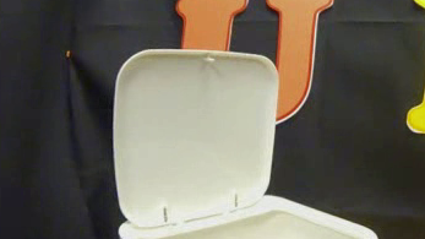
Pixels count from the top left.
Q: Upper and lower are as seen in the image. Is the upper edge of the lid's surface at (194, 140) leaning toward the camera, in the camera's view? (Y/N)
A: Y
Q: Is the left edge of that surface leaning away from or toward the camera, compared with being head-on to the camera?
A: toward
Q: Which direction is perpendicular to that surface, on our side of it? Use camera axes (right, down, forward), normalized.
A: [0.49, 0.19, -0.85]
